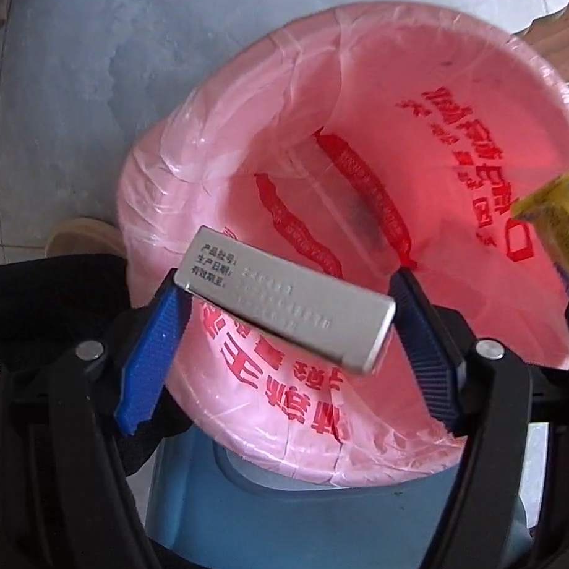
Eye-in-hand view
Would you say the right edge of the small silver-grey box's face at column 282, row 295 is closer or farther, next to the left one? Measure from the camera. closer
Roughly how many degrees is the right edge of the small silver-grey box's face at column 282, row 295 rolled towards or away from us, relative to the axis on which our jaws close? 15 degrees towards
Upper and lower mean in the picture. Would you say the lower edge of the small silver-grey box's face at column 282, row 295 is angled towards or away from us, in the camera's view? towards
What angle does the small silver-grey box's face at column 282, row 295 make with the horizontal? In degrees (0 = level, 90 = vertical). 38 degrees
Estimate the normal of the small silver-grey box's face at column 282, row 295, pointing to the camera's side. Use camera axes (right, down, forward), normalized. [-0.27, -0.28, -0.92]
